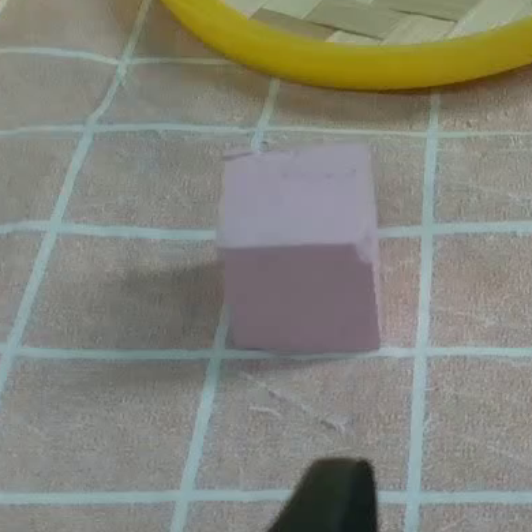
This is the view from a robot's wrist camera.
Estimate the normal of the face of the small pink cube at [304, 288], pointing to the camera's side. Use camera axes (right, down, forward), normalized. [-0.12, 0.70, -0.71]
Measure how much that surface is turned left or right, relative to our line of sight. 8 degrees left
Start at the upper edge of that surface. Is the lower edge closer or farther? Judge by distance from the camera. farther
